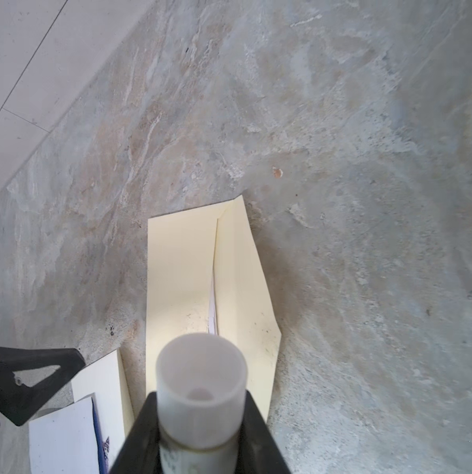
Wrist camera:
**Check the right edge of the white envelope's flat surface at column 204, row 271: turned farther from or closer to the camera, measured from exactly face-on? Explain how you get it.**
Normal (right, down, forward): (-0.43, -0.17, -0.89)
Result: Closer to the camera

